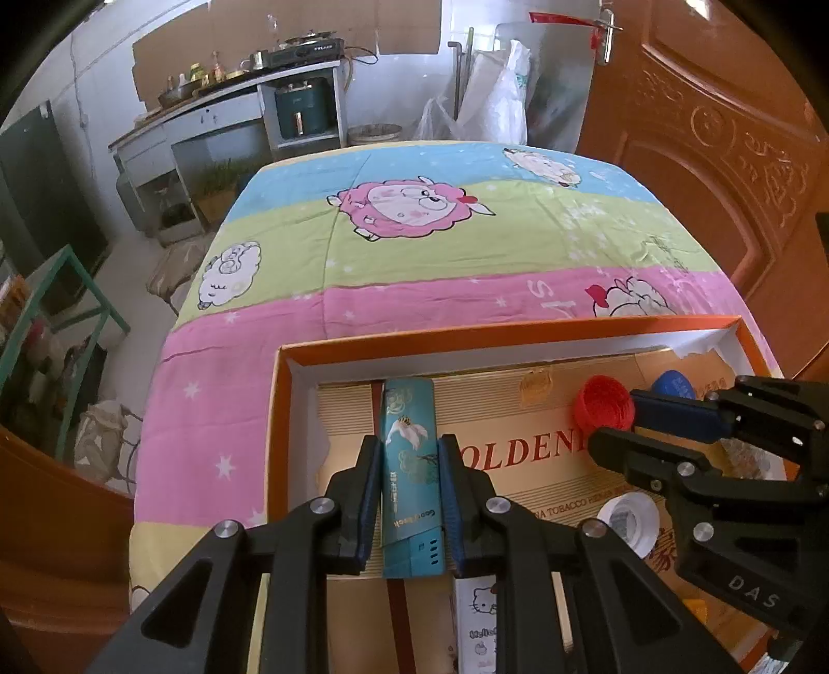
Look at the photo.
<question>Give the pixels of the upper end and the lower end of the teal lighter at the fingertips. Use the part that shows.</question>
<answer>x=406, y=378 and x=415, y=577</answer>
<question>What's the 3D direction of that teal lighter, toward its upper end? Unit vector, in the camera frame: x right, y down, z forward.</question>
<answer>(-0.05, -0.74, 0.67)</answer>
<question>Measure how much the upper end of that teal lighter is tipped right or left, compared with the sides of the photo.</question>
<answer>3 degrees left.</answer>
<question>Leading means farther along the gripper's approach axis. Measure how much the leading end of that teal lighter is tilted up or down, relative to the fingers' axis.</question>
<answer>37 degrees up.</answer>
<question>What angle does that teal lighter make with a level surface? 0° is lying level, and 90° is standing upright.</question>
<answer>4 degrees.</answer>
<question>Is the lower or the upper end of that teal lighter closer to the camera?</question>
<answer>The lower end.</answer>
